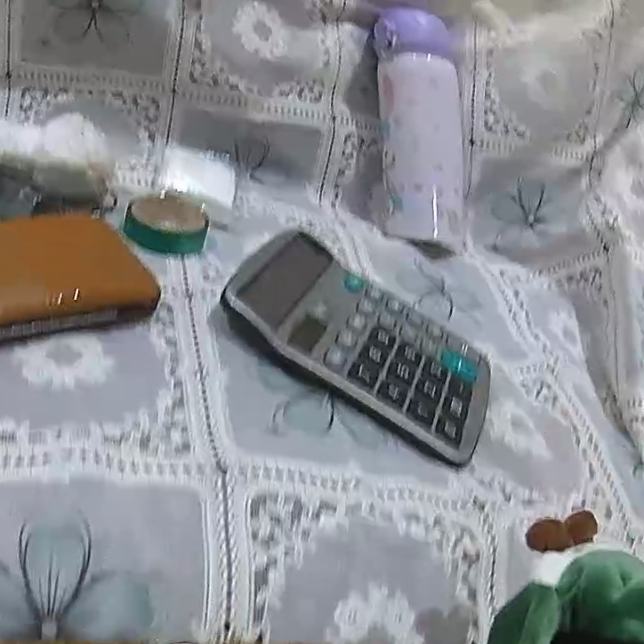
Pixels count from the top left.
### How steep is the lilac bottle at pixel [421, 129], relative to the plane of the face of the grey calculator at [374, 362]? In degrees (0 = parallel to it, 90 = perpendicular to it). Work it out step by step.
Ends: upper [410, 8]; lower [424, 254]
Axis, lower to upper (right, down, forward): (0.02, -0.99, -0.13)
Other normal: (0.42, -0.74, -0.53)
Result: 54°

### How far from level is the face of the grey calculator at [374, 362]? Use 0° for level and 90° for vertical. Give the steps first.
Normal (right, down, forward): (0.42, -0.74, -0.53)
Up: (0.38, -0.74, -0.55)
Result: 3°

